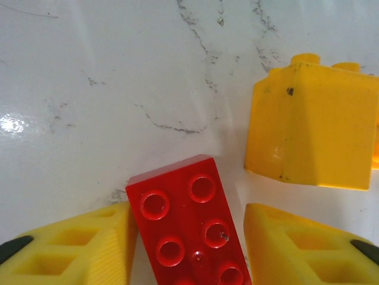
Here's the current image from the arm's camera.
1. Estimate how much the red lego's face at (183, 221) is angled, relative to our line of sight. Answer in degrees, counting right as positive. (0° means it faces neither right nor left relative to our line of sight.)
5
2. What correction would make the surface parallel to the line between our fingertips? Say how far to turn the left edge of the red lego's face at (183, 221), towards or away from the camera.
turn it away from the camera by 7 degrees
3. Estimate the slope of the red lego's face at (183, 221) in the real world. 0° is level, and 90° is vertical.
3 degrees
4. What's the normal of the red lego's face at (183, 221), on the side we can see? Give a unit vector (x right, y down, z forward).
(0.11, 0.03, -0.99)
